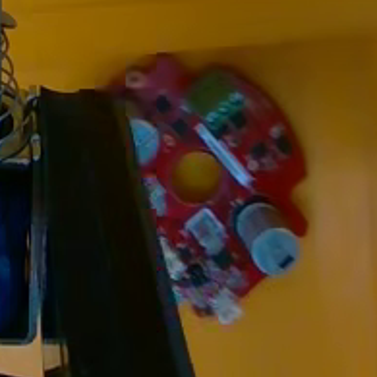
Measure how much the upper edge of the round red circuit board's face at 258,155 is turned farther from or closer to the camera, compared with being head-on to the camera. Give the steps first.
Normal (right, down, forward): [0.29, 0.46, -0.84]
Result: 27 degrees closer
